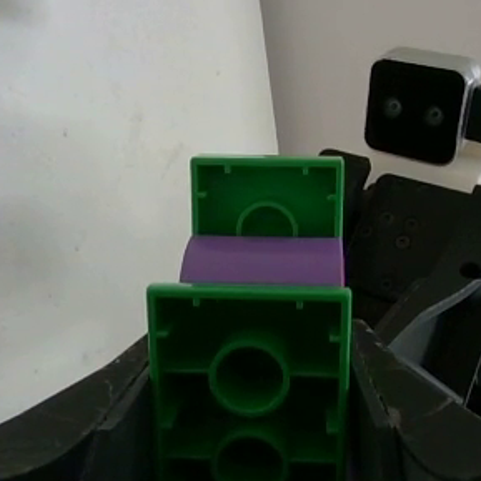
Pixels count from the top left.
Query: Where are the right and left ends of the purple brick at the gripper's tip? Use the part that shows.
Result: 344,262 and 180,260
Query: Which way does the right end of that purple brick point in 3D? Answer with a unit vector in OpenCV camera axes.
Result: [1.00, 0.01, -0.02]
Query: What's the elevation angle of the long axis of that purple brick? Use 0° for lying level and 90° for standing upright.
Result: 70°
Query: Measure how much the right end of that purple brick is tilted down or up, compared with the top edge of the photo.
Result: 1° down
